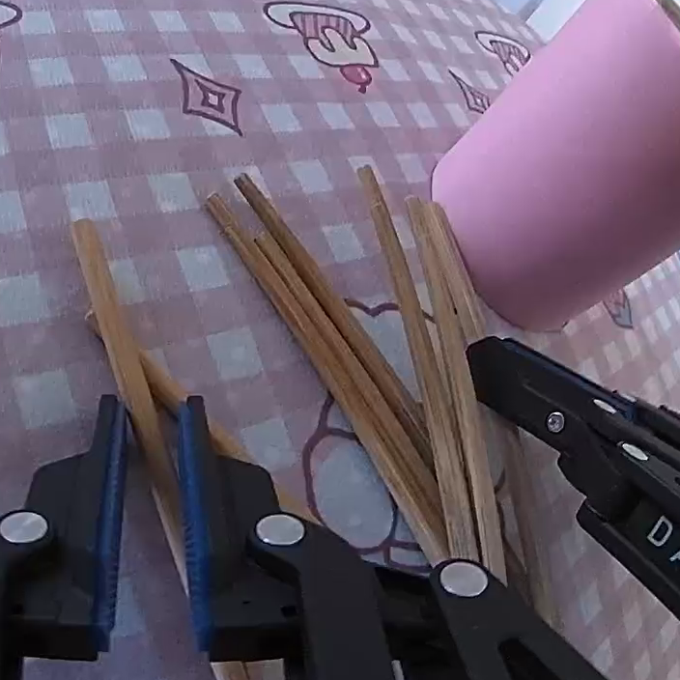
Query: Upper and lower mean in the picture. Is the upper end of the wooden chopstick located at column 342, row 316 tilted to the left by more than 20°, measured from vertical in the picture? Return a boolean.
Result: True
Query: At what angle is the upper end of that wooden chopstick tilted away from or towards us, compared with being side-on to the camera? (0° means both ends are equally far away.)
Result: 1° away from us
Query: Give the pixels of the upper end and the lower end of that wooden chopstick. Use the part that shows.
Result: column 238, row 176 and column 438, row 460
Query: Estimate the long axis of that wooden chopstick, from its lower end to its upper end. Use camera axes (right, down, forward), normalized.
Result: [-0.58, -0.82, -0.01]
